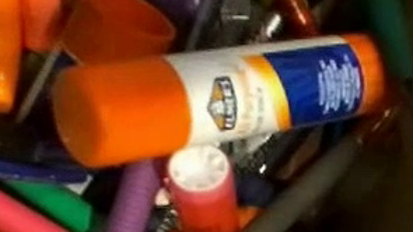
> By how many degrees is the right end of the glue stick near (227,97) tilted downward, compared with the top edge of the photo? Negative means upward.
-10
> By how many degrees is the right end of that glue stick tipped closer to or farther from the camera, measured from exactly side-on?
Farther from the camera by 30°
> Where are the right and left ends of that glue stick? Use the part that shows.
(383,70) and (56,126)
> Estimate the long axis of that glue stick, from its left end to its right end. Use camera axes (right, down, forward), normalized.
[0.86, -0.19, 0.47]
